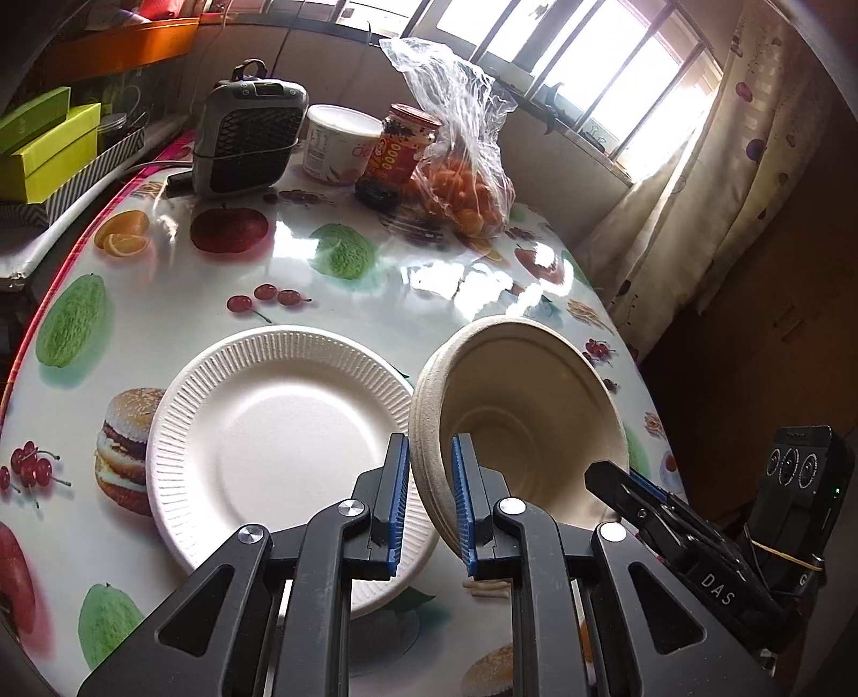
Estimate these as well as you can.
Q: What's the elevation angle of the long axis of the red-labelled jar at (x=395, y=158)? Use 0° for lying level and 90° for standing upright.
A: 89°
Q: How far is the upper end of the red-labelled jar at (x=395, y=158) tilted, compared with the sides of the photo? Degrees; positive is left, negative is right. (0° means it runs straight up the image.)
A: -26
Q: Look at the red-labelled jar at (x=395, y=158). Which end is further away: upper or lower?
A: lower
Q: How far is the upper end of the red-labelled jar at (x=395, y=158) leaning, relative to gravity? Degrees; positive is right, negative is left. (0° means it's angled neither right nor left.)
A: 1
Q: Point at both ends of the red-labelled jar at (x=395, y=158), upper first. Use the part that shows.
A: (x=420, y=109) and (x=372, y=208)
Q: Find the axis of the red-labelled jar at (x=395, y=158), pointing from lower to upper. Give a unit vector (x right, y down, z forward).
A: [0.44, -0.57, -0.69]
